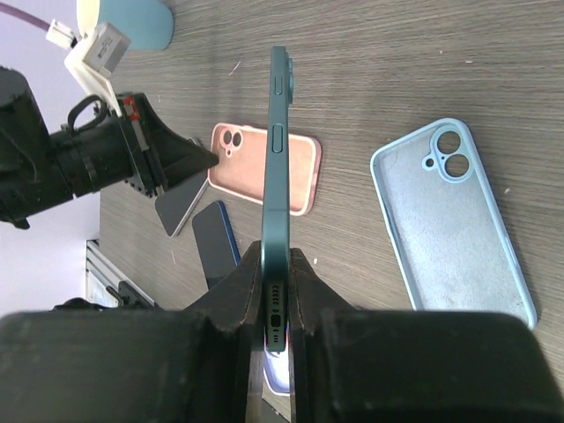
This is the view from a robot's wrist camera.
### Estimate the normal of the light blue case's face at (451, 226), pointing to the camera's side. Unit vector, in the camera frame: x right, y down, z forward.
(-0.67, 0.07, -0.74)

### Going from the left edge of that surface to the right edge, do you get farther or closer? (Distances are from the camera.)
Closer

